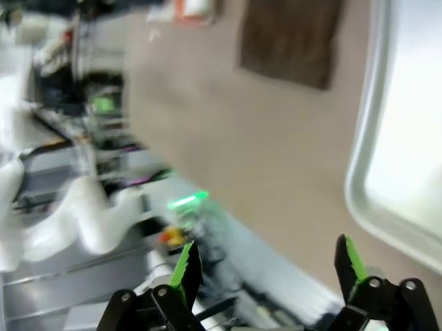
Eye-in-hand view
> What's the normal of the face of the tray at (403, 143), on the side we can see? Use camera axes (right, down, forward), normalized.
x=-0.76, y=0.17, z=-0.63
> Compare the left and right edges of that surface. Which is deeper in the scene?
left
